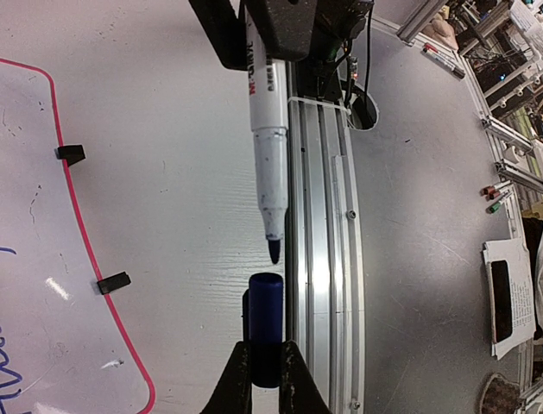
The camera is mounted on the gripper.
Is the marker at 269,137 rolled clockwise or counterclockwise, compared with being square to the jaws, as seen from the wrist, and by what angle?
5° CCW
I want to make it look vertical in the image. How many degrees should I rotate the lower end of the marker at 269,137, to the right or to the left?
turn it 5° left
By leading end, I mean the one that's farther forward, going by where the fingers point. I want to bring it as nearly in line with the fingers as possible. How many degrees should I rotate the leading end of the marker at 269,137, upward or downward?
turn it 73° down
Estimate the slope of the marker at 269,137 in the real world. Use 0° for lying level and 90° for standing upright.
25°
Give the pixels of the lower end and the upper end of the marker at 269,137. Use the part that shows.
279,263 and 257,12
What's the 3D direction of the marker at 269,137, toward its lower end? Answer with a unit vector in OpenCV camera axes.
[0.08, 0.98, 0.16]
